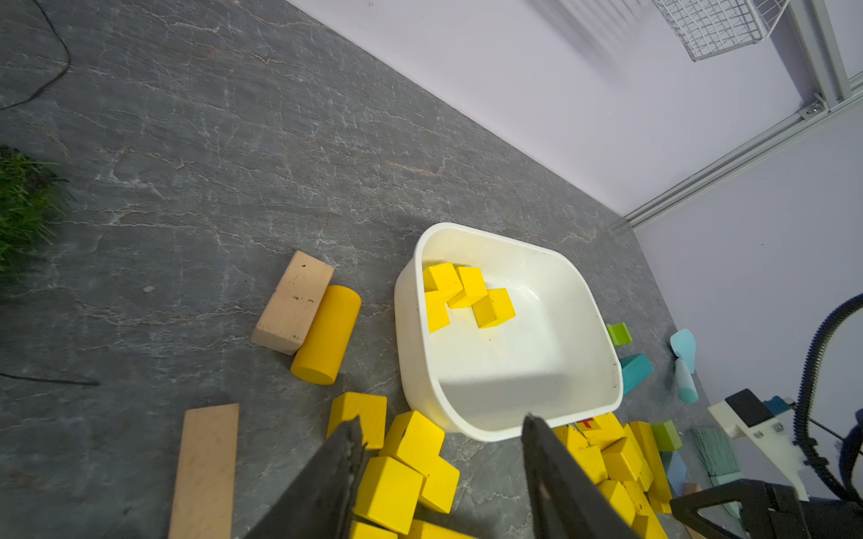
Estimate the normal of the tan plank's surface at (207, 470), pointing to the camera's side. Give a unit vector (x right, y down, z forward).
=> (0.53, -0.44, -0.72)
